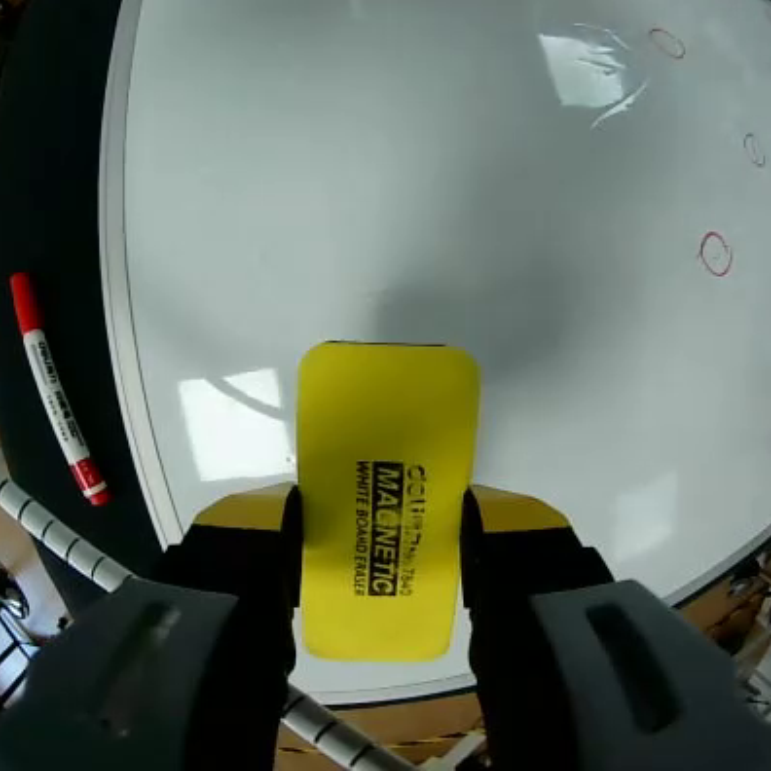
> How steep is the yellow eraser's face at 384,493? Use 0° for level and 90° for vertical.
6°.
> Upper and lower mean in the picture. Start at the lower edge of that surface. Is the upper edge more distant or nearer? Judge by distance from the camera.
Nearer.
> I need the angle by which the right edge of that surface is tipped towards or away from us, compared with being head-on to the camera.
0°.
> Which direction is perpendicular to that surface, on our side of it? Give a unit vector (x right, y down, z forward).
(0.01, 0.08, -1.00)
